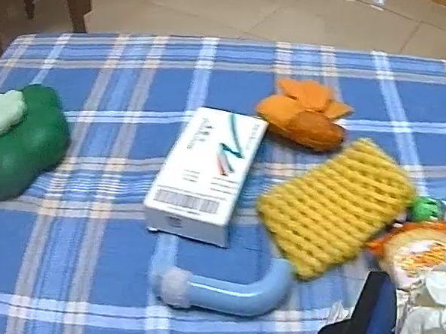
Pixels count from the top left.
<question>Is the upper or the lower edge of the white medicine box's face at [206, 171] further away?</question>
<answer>upper</answer>
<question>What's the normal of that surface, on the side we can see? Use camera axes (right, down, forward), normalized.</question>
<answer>[-0.04, -0.72, -0.70]</answer>
